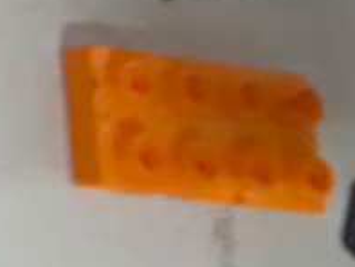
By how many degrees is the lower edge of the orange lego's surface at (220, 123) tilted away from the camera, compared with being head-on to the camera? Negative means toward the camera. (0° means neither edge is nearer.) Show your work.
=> Normal (right, down, forward): [0.69, -0.11, -0.71]
Result: -9
